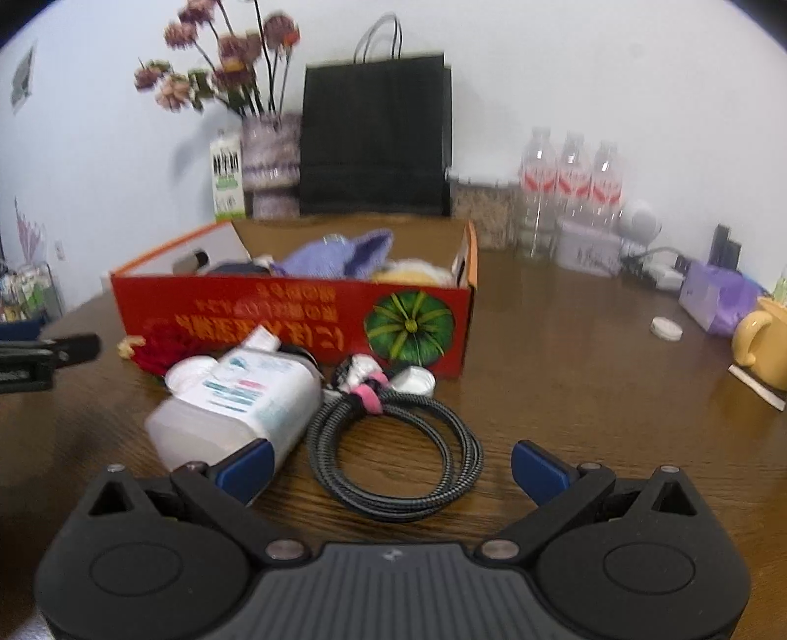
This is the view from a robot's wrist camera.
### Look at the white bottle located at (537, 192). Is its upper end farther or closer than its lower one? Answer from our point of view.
farther

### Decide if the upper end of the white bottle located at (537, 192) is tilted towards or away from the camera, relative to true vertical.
away from the camera

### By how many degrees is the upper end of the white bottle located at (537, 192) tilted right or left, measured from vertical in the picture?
right by 3 deg

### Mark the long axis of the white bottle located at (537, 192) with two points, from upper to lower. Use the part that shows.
(539, 126) and (531, 258)

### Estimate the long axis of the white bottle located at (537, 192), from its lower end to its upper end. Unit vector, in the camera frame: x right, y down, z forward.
x=0.20, y=-0.97, z=0.16

